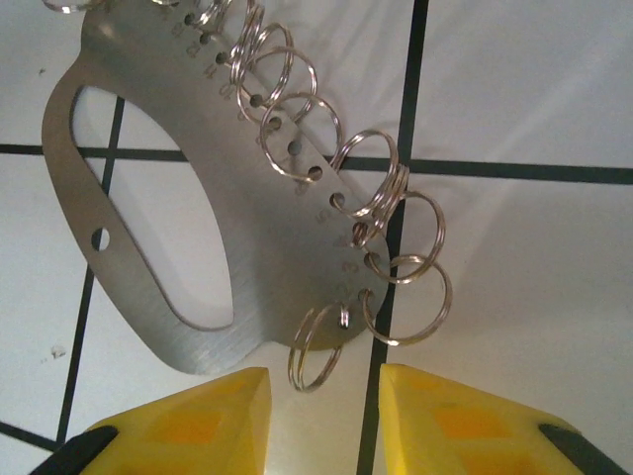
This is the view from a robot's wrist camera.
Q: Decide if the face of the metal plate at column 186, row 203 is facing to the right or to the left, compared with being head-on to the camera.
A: left
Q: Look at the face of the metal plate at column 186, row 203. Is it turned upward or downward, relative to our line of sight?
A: up
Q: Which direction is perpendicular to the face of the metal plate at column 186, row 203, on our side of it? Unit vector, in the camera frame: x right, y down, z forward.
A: x=-0.32, y=-0.10, z=-0.94
